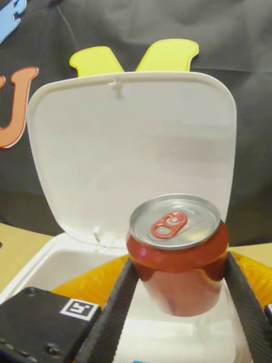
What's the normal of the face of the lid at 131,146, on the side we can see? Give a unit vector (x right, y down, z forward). [-0.18, 0.43, -0.88]
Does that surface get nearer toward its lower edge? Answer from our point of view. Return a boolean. False
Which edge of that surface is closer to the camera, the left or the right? The right edge.
